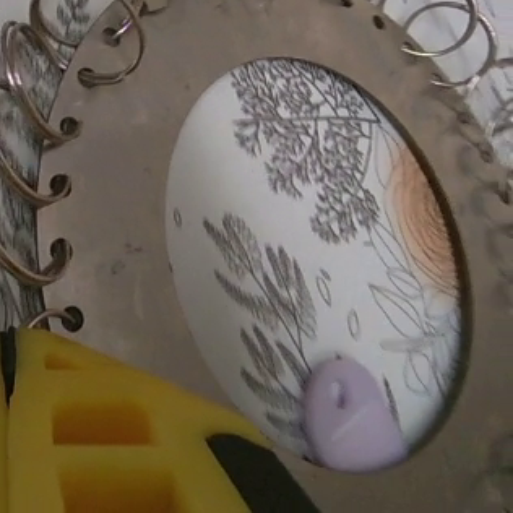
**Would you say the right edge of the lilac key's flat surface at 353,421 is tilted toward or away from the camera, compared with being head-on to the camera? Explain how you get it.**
Normal (right, down, forward): (0.68, -0.17, -0.71)
Result: Away from the camera.

